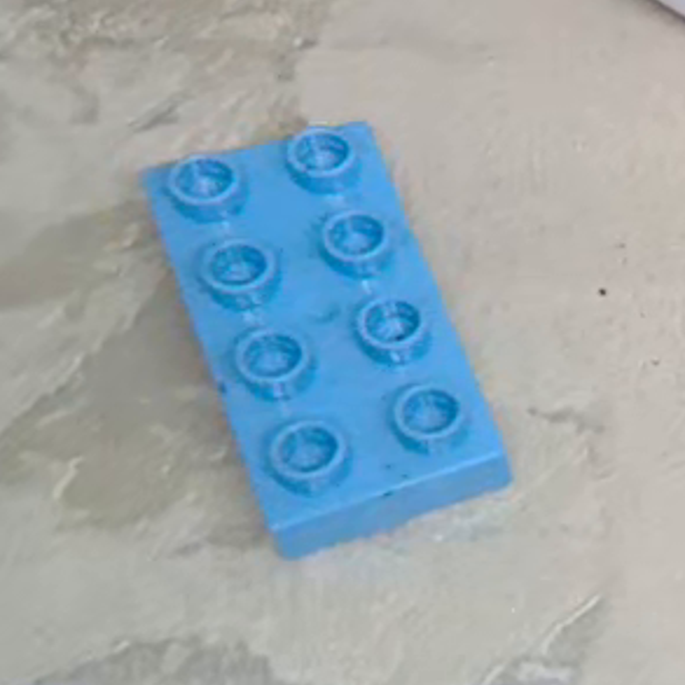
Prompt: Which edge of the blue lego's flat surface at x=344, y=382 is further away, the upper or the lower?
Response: upper

